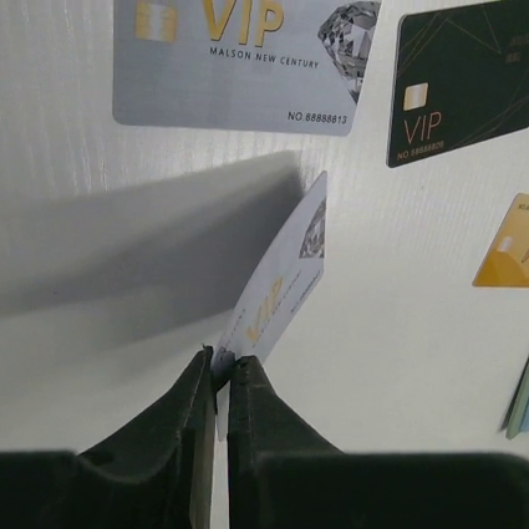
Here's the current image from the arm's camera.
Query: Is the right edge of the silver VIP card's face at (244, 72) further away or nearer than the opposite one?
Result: further away
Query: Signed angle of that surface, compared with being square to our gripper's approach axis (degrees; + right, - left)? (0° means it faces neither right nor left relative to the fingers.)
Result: 29
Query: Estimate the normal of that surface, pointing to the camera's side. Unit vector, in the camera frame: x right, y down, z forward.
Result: x=0.49, y=0.44, z=-0.76
